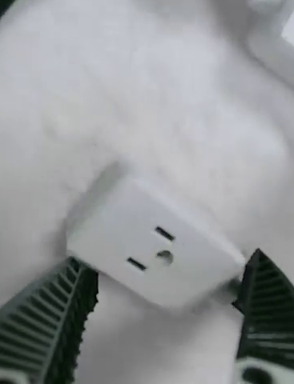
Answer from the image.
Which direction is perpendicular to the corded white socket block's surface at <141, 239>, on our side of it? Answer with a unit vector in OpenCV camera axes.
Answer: (0.06, 0.46, -0.89)
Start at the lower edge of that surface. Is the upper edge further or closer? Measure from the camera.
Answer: closer
